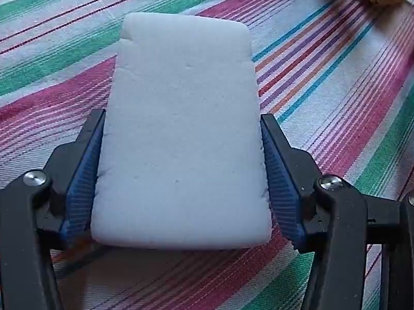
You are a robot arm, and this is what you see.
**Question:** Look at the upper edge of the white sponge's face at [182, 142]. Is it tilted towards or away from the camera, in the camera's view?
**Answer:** Away

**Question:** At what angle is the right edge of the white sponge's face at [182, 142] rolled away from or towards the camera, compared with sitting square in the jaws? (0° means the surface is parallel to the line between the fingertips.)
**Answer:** 5 degrees away

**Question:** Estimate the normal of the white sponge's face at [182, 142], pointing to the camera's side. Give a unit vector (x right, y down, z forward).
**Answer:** (0.17, -0.34, -0.93)

